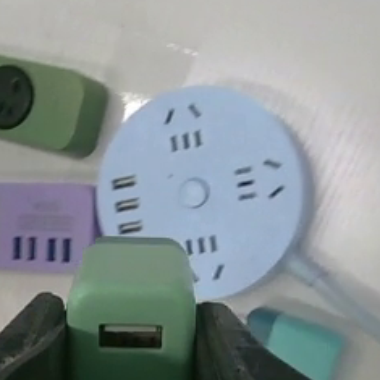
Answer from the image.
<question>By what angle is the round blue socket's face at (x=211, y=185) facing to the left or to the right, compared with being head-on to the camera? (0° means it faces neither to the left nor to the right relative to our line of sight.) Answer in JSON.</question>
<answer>{"direction": "left", "degrees": 15}</answer>
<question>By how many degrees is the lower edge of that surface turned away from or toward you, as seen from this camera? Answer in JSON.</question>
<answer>{"direction": "toward", "degrees": 5}</answer>
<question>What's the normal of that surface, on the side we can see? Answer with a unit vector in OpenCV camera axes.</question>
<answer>x=-0.29, y=-0.08, z=-0.95</answer>
